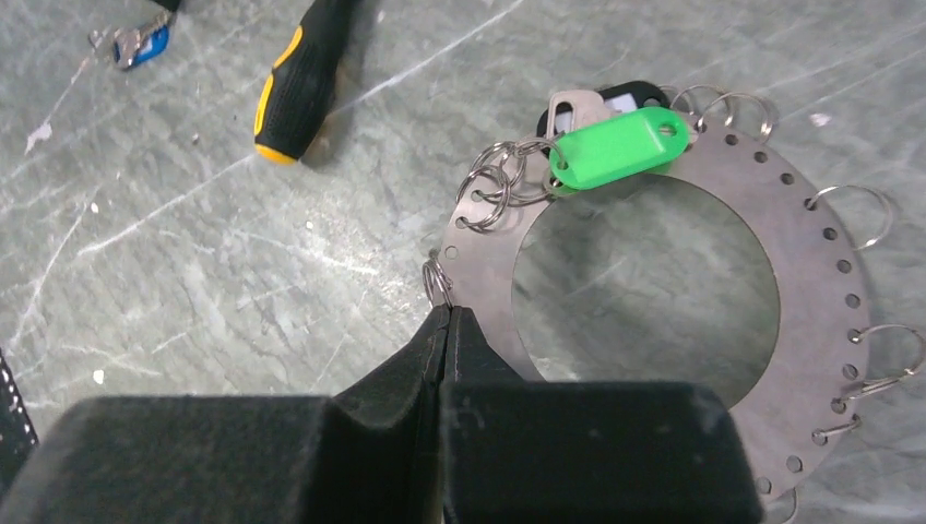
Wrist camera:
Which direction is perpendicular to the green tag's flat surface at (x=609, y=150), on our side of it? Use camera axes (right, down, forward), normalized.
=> (-0.17, -0.09, -0.98)
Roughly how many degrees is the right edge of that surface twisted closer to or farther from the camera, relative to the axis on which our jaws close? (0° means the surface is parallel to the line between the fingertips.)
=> 9 degrees closer to the camera
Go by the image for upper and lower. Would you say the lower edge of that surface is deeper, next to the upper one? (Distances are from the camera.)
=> no
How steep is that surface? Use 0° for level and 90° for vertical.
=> 12 degrees
